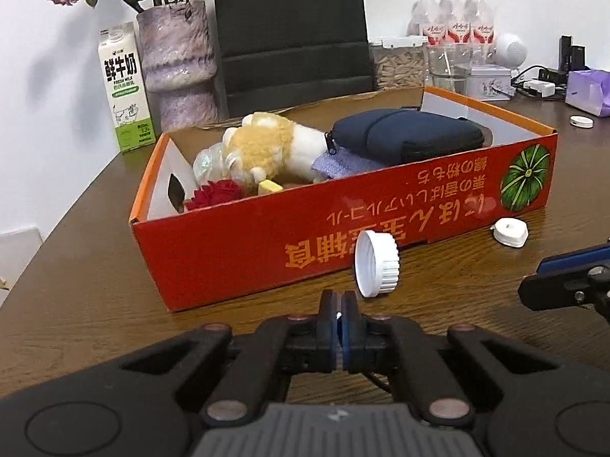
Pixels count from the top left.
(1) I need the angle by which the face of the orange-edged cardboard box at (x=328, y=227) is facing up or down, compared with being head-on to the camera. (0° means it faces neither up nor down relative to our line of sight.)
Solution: down by 32 degrees
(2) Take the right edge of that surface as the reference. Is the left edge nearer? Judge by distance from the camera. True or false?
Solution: true
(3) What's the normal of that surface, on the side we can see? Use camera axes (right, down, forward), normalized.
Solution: [0.24, 0.51, -0.83]
